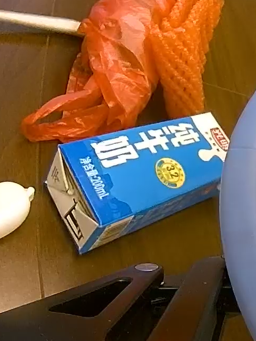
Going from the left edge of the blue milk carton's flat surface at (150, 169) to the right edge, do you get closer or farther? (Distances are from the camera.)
farther

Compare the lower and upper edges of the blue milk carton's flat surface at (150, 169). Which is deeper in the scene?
upper

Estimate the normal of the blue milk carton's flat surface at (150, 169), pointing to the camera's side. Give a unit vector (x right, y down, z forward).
x=0.31, y=-0.53, z=-0.79

